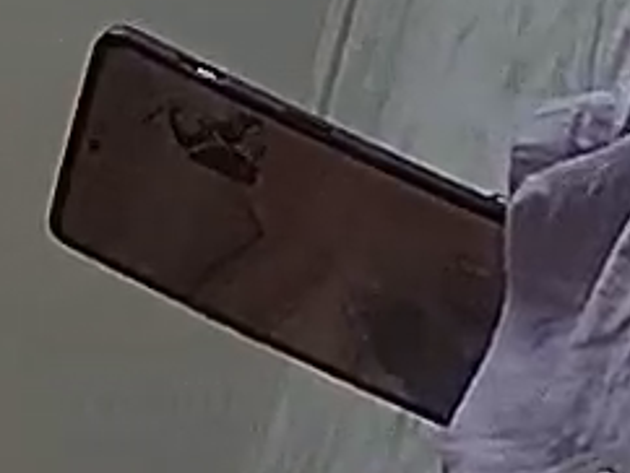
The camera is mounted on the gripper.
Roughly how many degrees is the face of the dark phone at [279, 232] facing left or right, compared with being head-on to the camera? 21 degrees left
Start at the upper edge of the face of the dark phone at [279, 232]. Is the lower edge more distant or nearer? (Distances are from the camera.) more distant
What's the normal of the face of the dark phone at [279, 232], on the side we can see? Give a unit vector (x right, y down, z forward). (-0.31, 0.41, -0.86)
